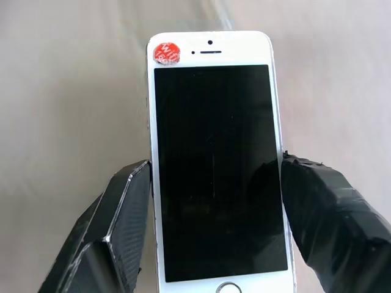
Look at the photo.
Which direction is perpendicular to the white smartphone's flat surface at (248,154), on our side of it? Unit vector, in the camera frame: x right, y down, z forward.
(0.08, -0.18, -0.98)
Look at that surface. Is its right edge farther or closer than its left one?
Farther.
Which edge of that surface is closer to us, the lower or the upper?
The lower edge.
